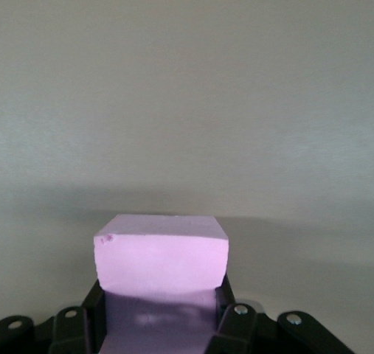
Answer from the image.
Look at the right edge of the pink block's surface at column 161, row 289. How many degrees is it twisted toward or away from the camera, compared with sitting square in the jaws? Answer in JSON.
{"direction": "none", "degrees": 0}

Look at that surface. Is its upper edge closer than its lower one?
yes

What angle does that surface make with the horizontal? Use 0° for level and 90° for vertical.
11°

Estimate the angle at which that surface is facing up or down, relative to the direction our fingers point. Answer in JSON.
{"direction": "down", "degrees": 2}

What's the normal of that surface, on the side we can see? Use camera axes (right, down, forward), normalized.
x=0.02, y=0.15, z=-0.99

